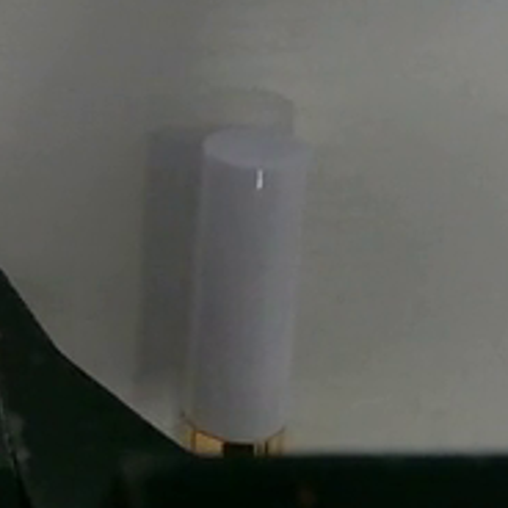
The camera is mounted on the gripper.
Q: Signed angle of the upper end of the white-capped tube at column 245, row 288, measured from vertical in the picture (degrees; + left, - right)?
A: -5
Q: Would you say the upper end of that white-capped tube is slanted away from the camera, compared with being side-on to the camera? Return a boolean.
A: false
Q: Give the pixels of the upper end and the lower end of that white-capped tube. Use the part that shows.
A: column 259, row 127 and column 232, row 453
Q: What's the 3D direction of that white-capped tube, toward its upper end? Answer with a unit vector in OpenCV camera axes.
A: x=0.08, y=-0.90, z=-0.42
